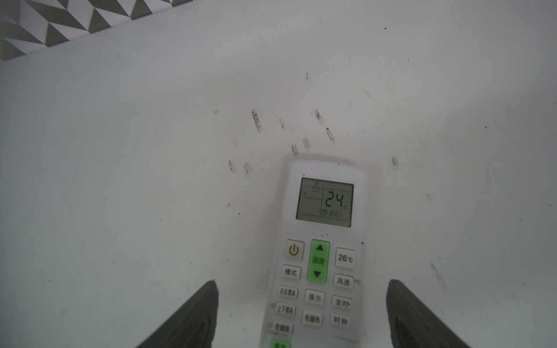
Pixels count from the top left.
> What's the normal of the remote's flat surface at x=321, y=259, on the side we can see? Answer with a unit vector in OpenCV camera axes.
[-0.16, -0.35, -0.92]
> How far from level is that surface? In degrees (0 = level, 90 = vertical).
2 deg
